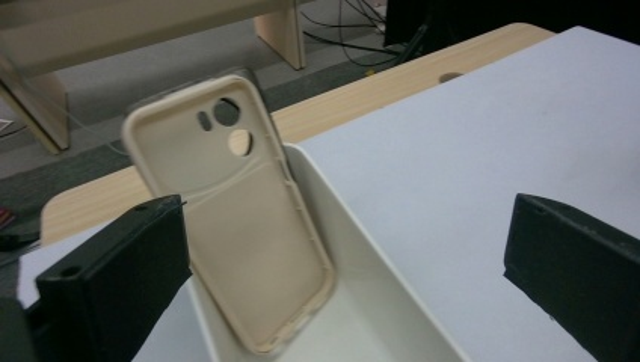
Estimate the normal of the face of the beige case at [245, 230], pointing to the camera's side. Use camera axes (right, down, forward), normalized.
(0.58, 0.03, -0.81)

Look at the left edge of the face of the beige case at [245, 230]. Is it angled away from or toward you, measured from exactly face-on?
Toward me

